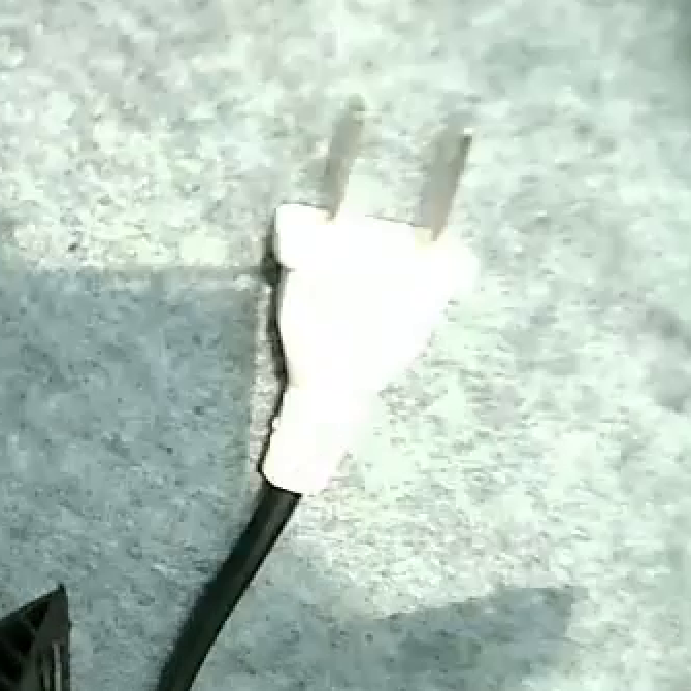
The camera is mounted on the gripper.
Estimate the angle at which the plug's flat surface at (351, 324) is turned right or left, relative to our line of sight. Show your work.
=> Normal (right, down, forward): (0.07, 0.40, -0.91)
Result: 5° right
